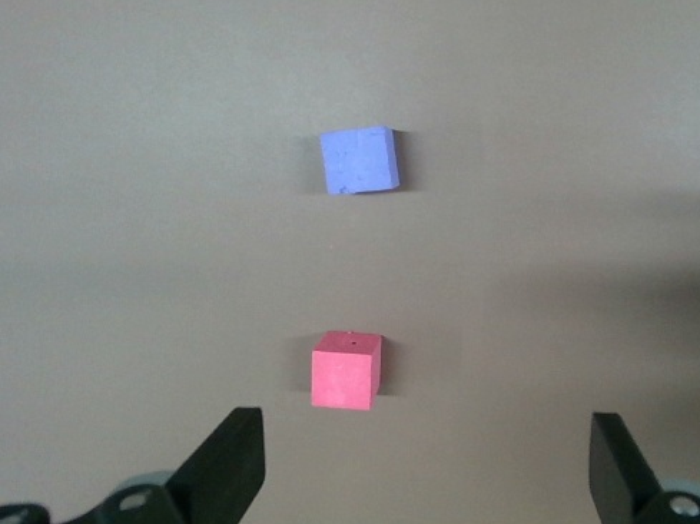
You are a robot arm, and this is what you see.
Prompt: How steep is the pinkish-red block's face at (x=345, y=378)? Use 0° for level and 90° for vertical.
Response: 1°.

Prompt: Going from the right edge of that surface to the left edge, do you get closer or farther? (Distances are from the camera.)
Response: Farther.

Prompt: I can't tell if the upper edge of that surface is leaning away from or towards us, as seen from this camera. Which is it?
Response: Towards us.

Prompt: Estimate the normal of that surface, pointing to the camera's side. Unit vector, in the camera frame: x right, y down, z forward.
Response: (-0.20, 0.18, -0.96)

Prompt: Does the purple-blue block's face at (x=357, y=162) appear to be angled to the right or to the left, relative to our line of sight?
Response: To the left.

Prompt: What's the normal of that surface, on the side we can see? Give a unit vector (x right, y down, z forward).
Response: (-0.17, 0.22, -0.96)

